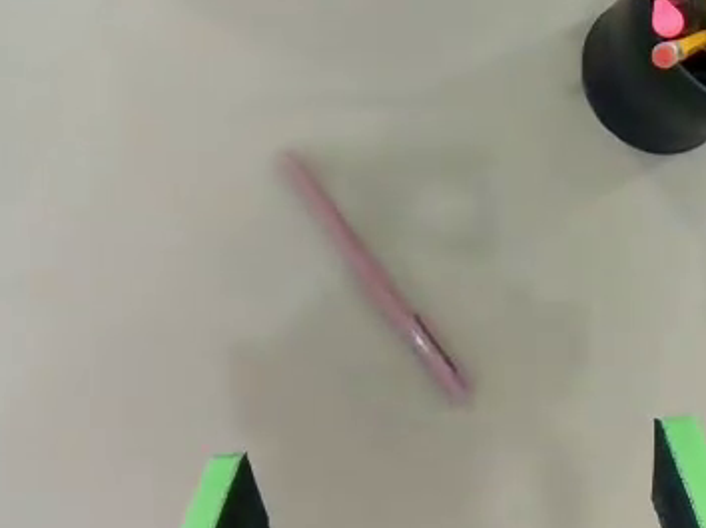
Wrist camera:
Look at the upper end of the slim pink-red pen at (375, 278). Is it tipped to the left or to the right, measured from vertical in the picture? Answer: left
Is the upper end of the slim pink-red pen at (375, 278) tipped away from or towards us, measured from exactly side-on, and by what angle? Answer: 2 deg away
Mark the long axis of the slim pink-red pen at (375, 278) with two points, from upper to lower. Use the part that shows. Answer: (284, 155) and (467, 400)
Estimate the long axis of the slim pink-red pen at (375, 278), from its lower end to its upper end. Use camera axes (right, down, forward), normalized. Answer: [-0.60, -0.80, 0.06]
